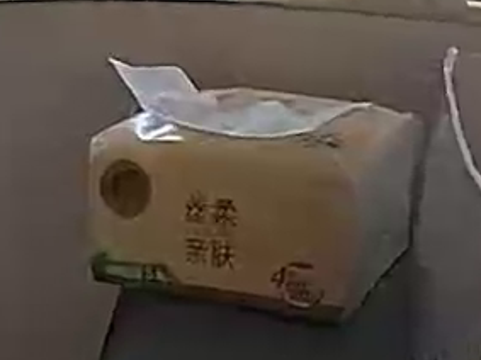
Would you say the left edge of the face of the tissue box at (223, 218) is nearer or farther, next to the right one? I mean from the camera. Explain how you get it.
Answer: Normal (right, down, forward): [-0.40, 0.29, -0.87]
Result: farther
